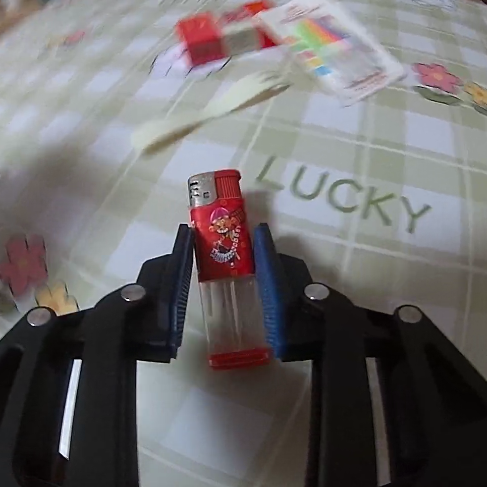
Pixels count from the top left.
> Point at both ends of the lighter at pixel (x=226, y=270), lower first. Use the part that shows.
(x=240, y=367) and (x=213, y=171)
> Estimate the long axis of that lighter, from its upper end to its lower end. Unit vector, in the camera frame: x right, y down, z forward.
(0.14, 0.99, -0.07)
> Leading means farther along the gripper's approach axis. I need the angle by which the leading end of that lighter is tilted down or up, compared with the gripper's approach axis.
55° up
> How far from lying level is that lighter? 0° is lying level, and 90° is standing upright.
21°
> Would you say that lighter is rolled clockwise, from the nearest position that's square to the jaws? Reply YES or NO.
NO
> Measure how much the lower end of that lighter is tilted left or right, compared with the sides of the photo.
8° right
